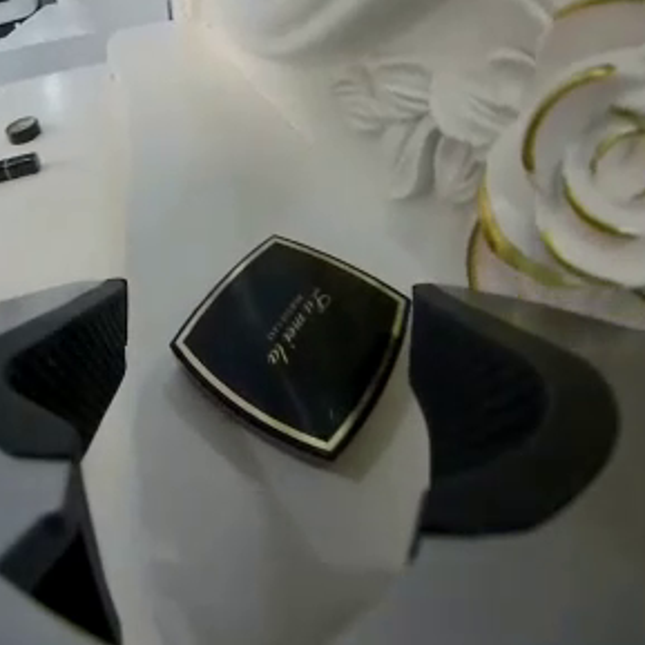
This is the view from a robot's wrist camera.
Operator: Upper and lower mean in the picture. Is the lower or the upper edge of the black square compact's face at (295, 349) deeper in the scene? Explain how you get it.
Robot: Normal (right, down, forward): x=0.05, y=-0.44, z=-0.90
Result: Upper.
